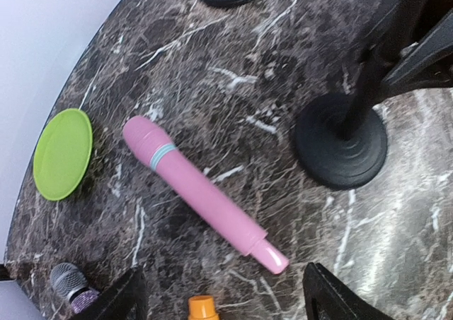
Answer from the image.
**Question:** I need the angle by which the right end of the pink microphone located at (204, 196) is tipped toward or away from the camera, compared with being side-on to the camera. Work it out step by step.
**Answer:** Ends: right (283, 269); left (129, 120)
Axis, left to right (right, down, forward): (0.72, 0.64, -0.25)
Result: 15° toward

